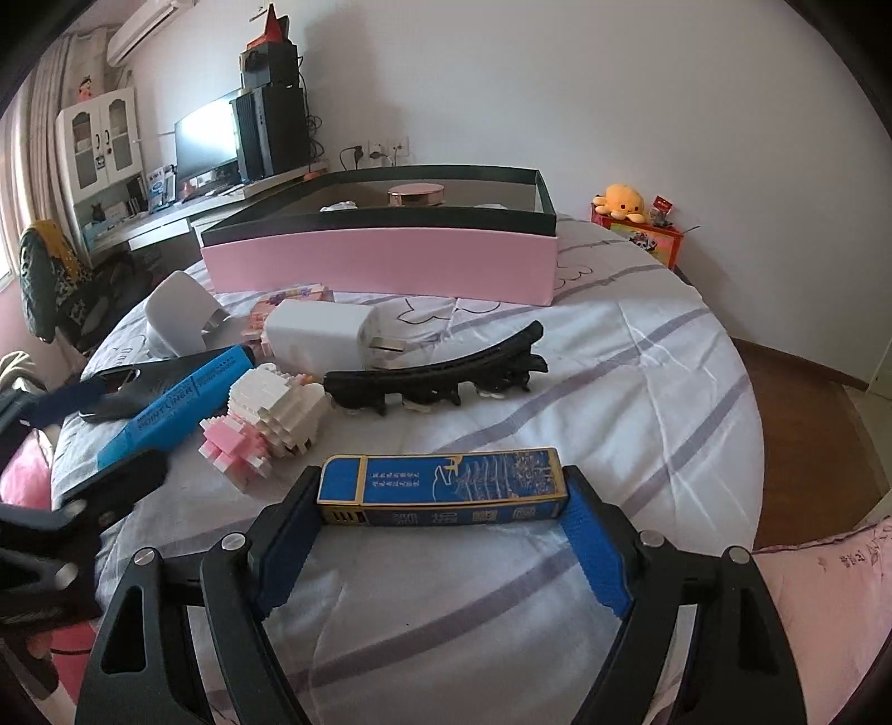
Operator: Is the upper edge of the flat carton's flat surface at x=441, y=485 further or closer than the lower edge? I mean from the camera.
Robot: Further
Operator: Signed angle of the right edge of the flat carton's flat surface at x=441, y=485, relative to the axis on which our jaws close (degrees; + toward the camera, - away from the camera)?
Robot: 2
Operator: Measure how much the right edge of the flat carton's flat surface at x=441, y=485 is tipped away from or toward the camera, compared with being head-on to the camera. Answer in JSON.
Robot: {"direction": "toward", "degrees": 1}
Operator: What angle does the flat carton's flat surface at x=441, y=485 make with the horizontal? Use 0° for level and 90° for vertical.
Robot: 2 deg
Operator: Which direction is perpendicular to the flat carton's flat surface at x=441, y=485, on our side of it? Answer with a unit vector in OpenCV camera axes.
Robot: [-0.01, -0.79, -0.61]
